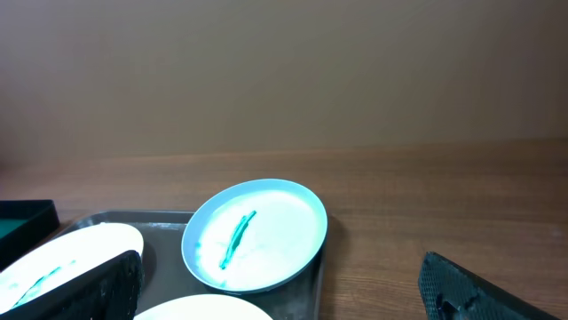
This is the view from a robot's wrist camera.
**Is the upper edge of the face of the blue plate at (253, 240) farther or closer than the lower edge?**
farther

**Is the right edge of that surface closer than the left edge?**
yep

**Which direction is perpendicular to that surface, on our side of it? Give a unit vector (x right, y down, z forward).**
(-0.14, -0.81, -0.57)

